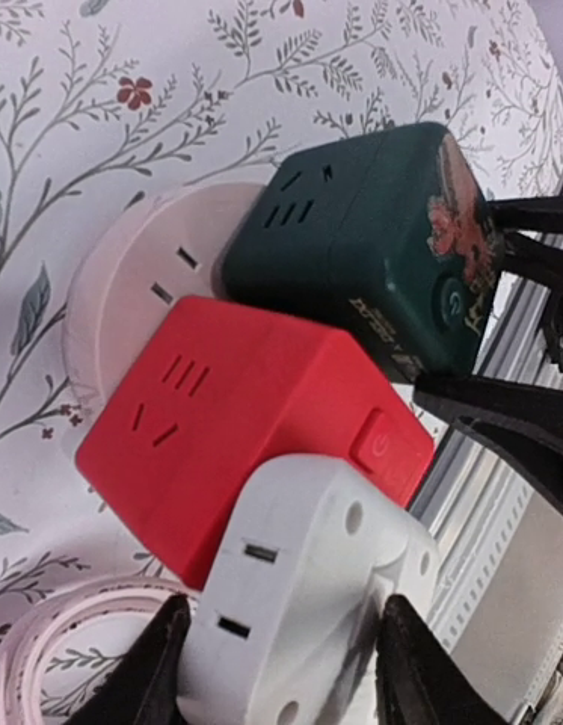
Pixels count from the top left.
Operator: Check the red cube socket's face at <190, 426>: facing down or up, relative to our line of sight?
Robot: Up.
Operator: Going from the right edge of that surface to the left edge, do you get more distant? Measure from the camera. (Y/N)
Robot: Y
